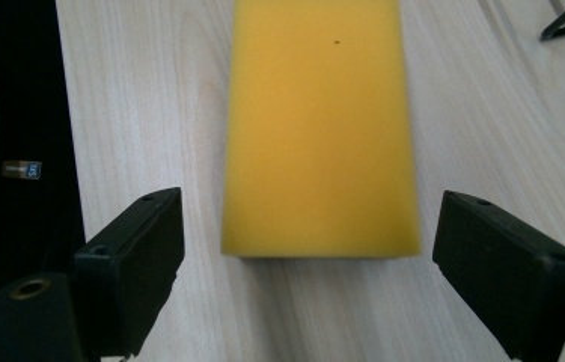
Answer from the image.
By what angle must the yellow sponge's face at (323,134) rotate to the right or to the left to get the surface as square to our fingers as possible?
Turn it right by 2°.
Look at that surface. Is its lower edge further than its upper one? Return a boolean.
False
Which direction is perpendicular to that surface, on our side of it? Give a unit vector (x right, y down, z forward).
[-0.01, -0.22, -0.97]
